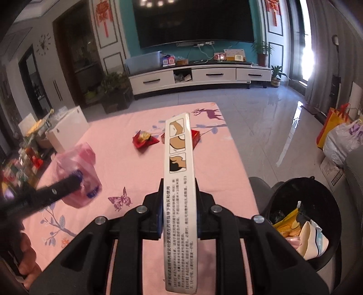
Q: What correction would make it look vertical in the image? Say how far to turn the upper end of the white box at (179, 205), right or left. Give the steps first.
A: Ends: upper (178, 112); lower (181, 294)
Result: turn it 1° right
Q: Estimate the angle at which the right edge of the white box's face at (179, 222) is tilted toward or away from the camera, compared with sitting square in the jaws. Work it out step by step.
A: Normal (right, down, forward): x=-0.39, y=-0.43, z=-0.82
Line between the fingertips: x=1.00, y=0.00, z=0.01
Result: 24° toward the camera
